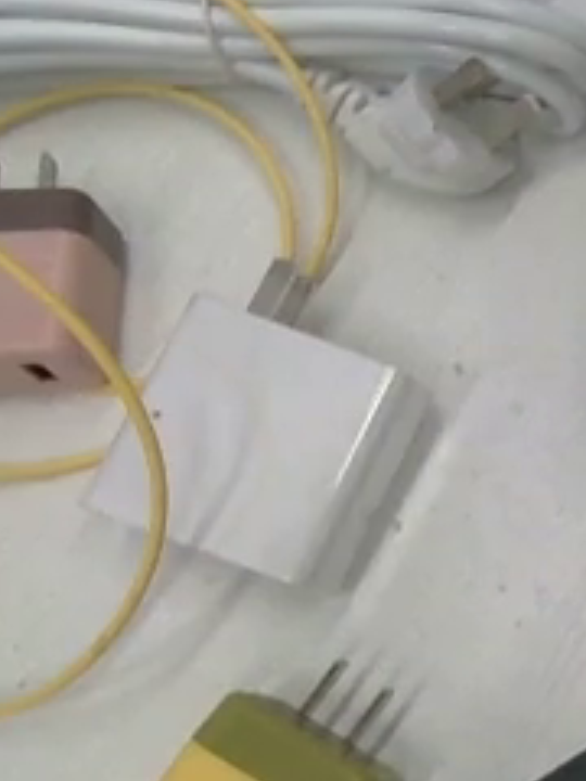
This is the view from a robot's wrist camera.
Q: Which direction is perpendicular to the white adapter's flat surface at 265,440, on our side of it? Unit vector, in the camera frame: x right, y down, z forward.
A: (-0.26, -0.29, -0.92)
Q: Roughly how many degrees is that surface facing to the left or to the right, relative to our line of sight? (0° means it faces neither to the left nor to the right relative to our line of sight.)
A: To the left by 17°.
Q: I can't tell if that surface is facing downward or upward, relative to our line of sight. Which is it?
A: Upward.
